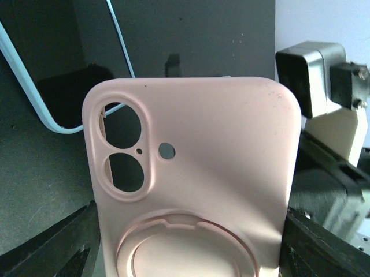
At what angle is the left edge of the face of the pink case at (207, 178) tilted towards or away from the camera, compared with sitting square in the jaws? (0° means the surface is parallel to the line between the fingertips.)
4 deg away from the camera.
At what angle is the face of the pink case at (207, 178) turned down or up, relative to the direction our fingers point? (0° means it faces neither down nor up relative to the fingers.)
12 deg up.
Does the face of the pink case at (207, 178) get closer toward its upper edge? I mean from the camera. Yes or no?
Yes.
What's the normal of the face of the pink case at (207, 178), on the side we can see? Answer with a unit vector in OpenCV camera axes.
(-0.09, 0.23, -0.97)
